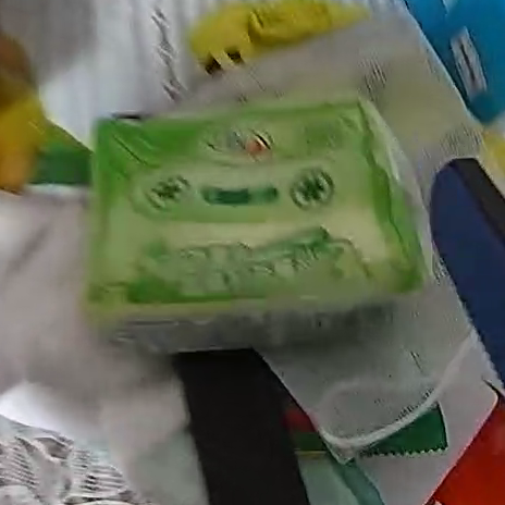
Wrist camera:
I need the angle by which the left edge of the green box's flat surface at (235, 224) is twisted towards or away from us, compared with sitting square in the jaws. 2 degrees away from us.
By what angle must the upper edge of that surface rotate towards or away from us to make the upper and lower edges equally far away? Turn it 25 degrees towards us.
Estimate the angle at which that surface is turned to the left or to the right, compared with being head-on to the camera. 1 degree to the right.
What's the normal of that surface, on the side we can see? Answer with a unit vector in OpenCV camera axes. [0.04, -0.38, -0.93]
